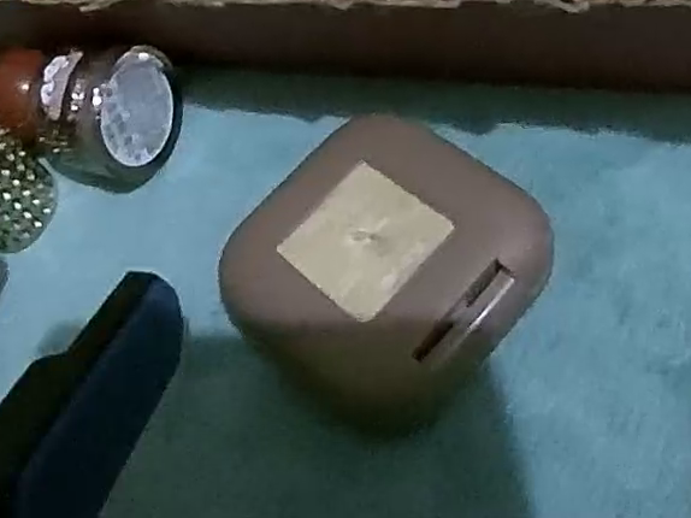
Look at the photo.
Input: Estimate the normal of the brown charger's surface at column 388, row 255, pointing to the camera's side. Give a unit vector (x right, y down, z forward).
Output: (-0.32, -0.41, -0.86)
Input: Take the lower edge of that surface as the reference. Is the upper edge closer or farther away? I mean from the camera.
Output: Farther away
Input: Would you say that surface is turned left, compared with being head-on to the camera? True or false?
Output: True
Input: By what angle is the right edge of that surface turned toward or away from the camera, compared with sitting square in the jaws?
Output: 11 degrees toward
